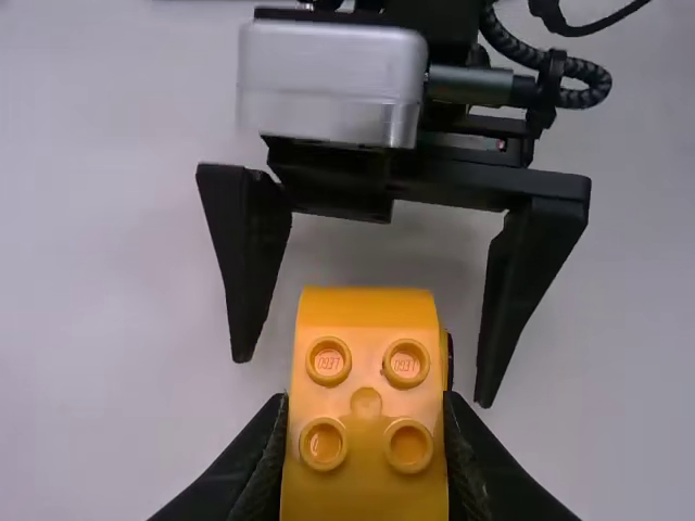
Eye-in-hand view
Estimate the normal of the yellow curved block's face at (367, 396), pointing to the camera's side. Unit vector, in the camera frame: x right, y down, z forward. (-0.05, -0.43, -0.90)
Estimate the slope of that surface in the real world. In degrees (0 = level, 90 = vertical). 8 degrees
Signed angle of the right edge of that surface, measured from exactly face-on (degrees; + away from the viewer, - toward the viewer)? 0
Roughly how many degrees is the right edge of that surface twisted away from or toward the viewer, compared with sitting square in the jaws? toward by 1 degree
